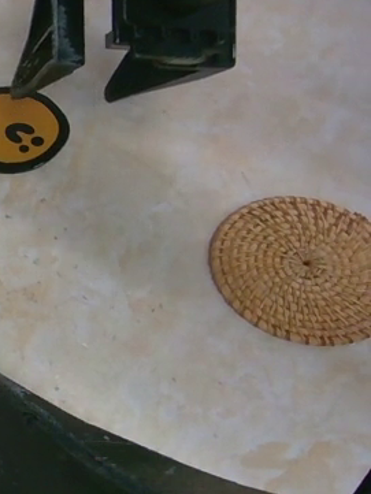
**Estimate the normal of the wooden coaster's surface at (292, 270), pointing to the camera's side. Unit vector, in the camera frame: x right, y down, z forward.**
x=0.34, y=-0.45, z=-0.83

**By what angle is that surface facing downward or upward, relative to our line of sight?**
28° upward

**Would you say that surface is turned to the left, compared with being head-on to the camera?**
no

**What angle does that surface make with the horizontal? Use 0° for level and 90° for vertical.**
1°

